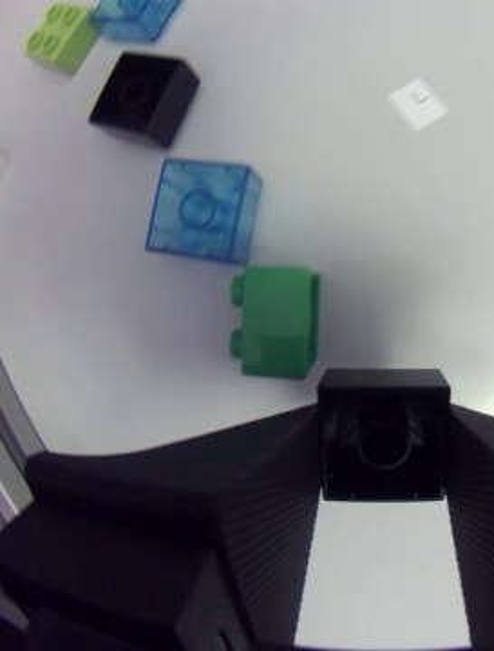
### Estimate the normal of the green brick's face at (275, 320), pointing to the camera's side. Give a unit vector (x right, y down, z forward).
x=-0.26, y=0.07, z=-0.96

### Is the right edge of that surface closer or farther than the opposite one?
Closer.

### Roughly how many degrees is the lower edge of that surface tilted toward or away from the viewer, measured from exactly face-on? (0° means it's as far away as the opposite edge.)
4 degrees away.

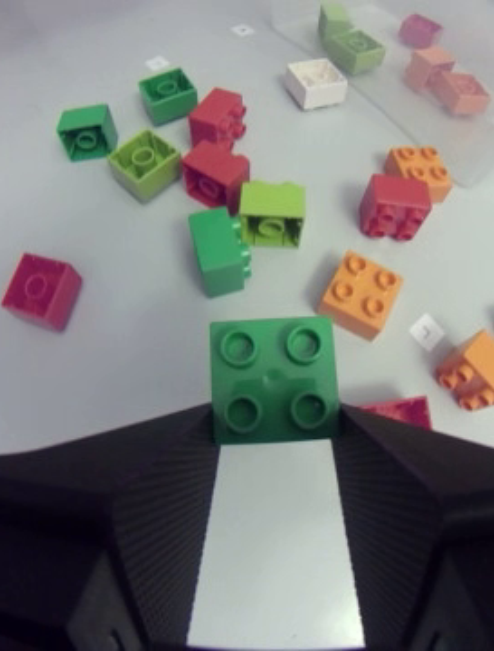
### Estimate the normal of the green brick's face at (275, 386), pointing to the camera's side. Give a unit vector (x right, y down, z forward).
x=-0.09, y=-0.25, z=-0.96

